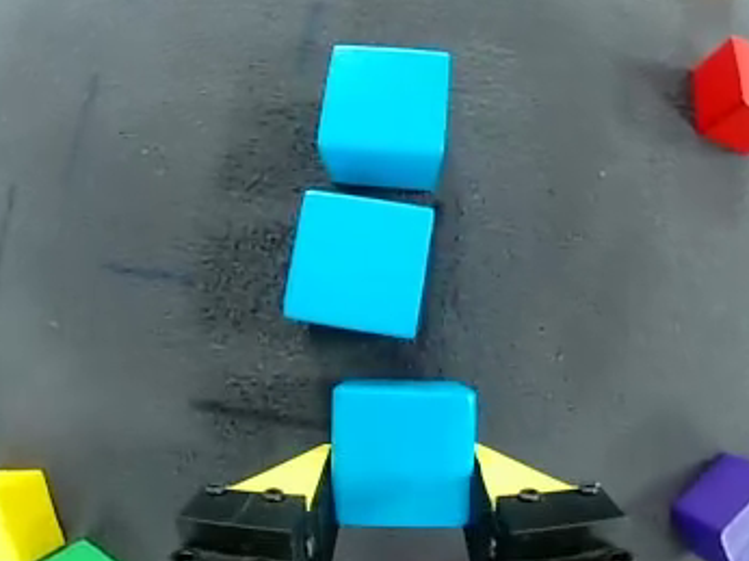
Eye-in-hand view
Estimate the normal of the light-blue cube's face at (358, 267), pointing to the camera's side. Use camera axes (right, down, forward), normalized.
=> (-0.03, -0.12, -0.99)
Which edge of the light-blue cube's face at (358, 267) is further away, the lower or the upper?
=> the upper edge
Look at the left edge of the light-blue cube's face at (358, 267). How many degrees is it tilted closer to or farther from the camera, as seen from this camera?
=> farther from the camera by 4°
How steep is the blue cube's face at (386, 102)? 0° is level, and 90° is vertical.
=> 1°
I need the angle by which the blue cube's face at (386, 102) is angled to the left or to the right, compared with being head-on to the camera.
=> to the left by 1°
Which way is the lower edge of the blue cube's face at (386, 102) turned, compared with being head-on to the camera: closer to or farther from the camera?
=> closer to the camera
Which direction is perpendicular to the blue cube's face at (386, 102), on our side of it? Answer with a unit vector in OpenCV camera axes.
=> (-0.04, -0.12, -0.99)
